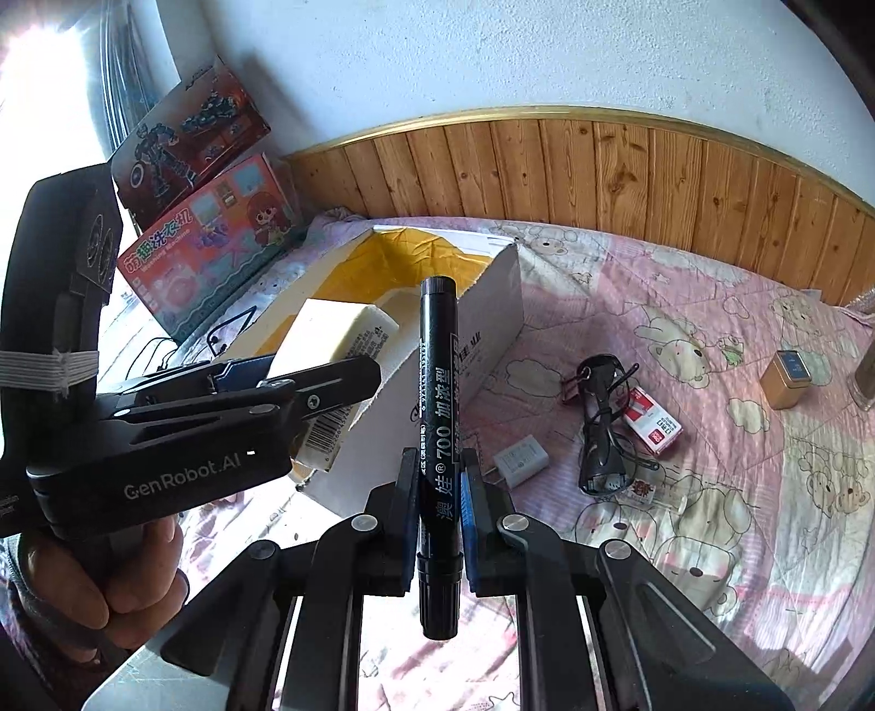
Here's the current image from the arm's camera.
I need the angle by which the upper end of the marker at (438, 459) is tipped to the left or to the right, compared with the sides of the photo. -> 1° left
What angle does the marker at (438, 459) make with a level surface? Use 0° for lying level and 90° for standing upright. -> 25°
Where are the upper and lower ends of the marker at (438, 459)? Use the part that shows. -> (435, 275) and (441, 640)
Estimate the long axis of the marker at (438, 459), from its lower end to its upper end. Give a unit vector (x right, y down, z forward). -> x=-0.01, y=-0.95, z=0.31
